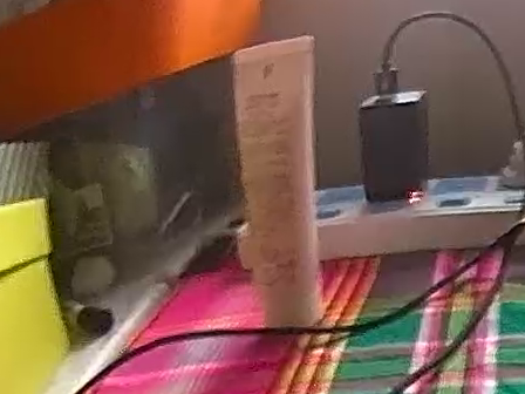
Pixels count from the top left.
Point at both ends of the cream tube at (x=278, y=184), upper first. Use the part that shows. (x=277, y=41) and (x=291, y=328)
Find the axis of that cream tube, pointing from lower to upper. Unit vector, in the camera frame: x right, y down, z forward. [-0.13, -0.98, -0.17]
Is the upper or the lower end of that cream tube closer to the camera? the upper end
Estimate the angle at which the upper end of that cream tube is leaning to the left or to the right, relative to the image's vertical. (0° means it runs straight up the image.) to the left by 3°
